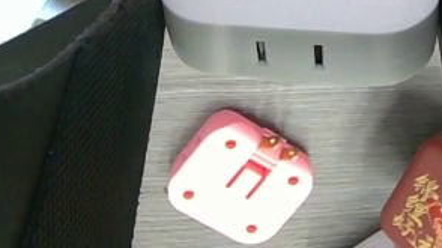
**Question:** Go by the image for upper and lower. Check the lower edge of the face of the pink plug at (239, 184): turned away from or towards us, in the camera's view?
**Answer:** away

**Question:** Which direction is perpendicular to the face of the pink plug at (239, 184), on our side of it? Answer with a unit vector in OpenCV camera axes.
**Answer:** x=-0.02, y=0.57, z=-0.82

